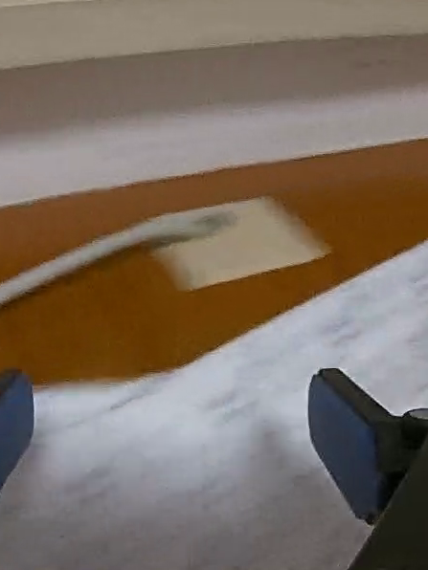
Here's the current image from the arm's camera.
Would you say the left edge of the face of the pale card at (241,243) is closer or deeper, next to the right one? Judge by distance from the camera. Closer.
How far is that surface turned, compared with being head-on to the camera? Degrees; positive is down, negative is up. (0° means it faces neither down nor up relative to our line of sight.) -56
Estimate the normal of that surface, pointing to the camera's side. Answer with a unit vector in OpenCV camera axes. x=0.11, y=-0.79, z=-0.60
